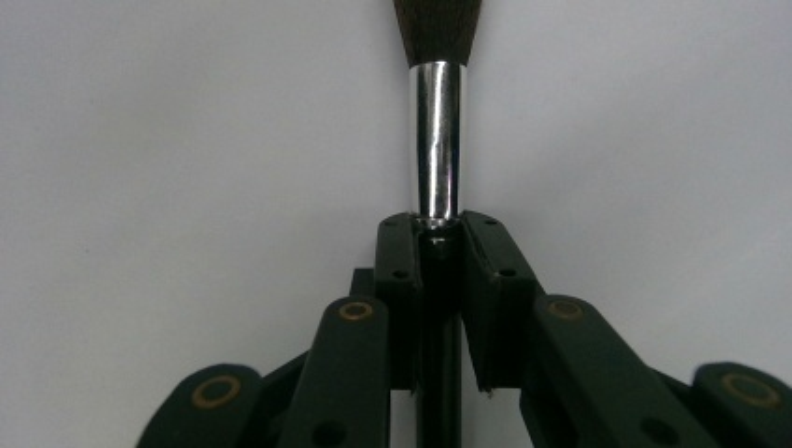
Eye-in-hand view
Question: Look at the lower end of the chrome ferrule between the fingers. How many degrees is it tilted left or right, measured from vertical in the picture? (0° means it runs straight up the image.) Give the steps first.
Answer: Ends: lower (434, 228); upper (439, 62)
Result: Left by 2°.

